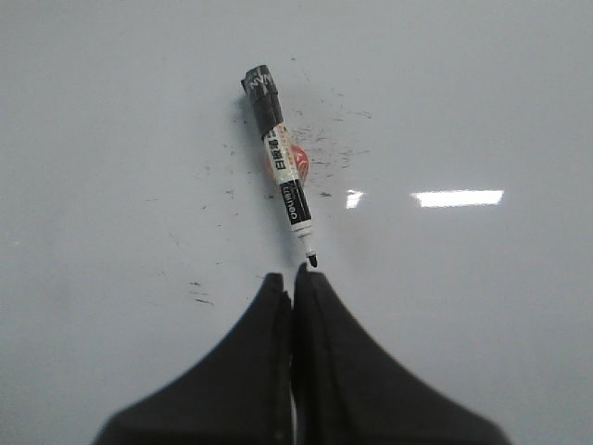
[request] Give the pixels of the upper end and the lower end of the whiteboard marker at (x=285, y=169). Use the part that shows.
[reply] (x=255, y=67) and (x=313, y=267)
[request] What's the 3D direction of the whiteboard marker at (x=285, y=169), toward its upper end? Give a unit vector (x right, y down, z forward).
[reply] x=-0.28, y=-0.96, z=0.00
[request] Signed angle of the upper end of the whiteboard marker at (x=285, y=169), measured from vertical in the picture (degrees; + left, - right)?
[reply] 16
